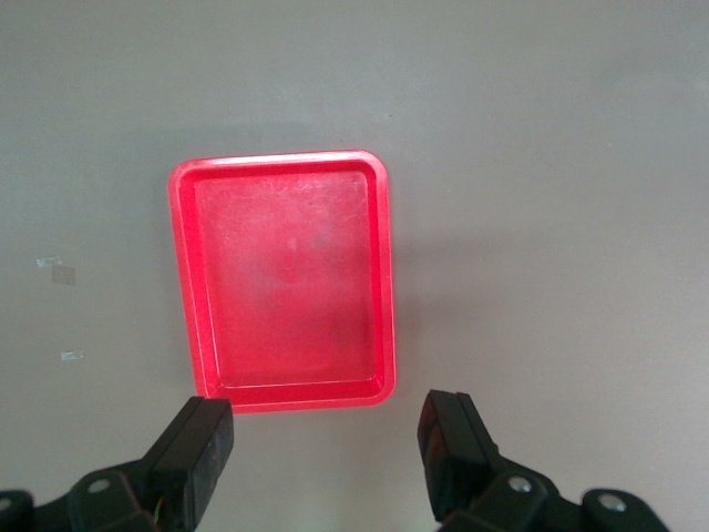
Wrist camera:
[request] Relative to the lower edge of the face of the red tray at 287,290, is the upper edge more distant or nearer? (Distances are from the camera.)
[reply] nearer
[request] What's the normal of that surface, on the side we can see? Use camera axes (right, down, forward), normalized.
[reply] [0.01, 0.20, -0.98]
